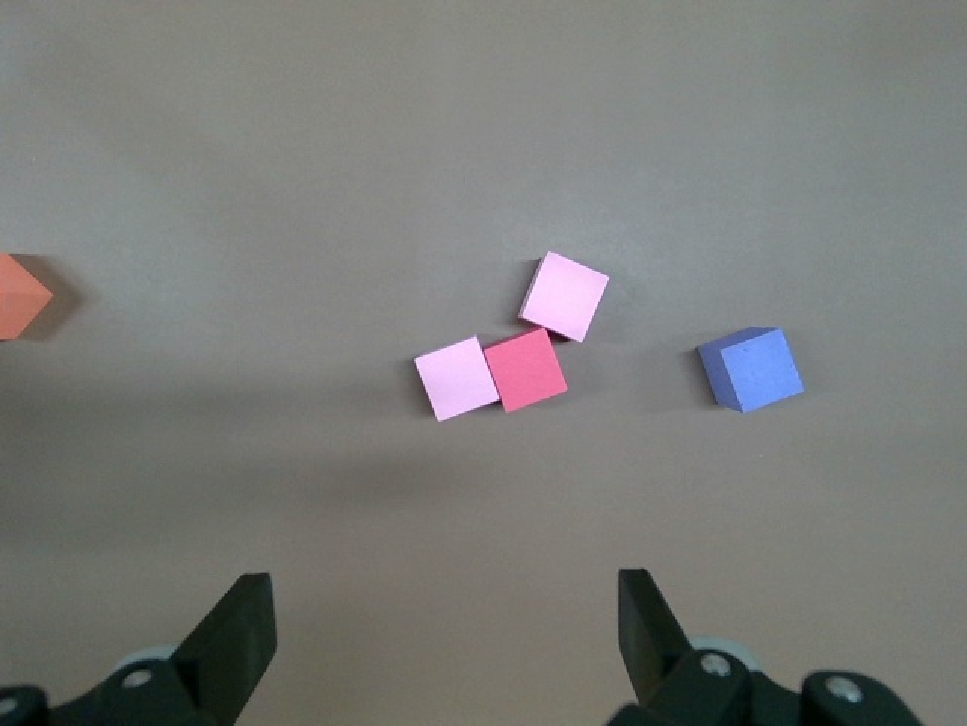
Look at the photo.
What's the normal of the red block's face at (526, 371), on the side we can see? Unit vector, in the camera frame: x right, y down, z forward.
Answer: (0.00, 0.08, -1.00)
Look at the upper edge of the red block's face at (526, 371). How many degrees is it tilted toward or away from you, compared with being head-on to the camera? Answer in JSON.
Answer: {"direction": "toward", "degrees": 5}
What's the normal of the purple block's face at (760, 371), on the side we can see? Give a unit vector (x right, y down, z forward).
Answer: (-0.03, 0.04, -1.00)
